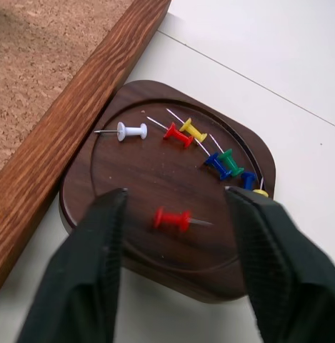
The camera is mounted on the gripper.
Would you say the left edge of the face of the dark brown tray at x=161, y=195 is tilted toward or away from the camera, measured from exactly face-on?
Toward the camera
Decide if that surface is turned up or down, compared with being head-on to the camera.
Up
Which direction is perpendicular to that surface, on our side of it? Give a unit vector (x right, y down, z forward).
(0.44, -0.44, -0.79)
